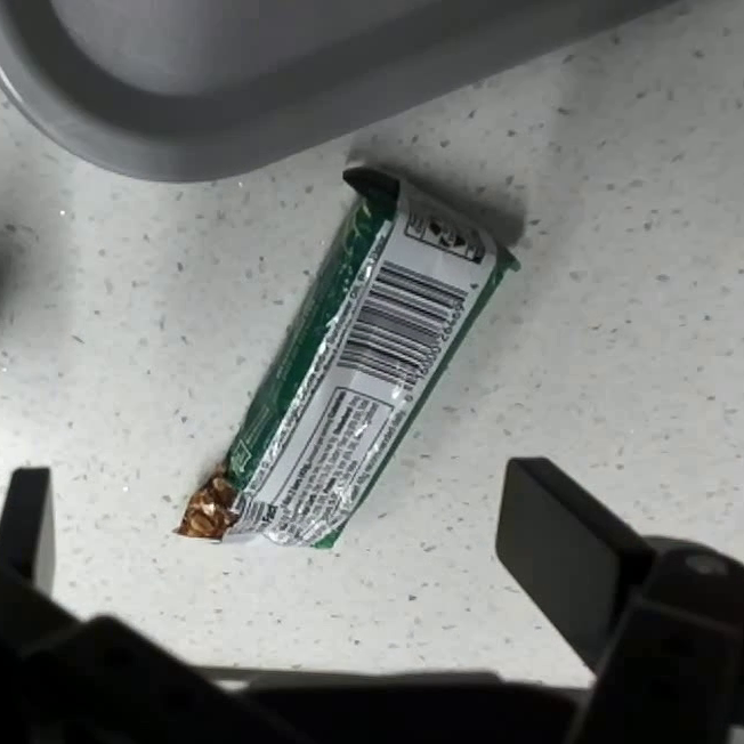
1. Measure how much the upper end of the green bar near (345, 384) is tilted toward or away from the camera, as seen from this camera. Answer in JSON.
{"direction": "toward", "degrees": 21}
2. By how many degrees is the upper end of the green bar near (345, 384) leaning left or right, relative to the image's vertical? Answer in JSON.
{"direction": "right", "degrees": 28}
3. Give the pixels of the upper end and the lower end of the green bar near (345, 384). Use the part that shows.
(449, 192) and (249, 563)
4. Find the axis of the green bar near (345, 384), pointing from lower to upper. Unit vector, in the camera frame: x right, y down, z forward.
[0.44, -0.84, -0.31]
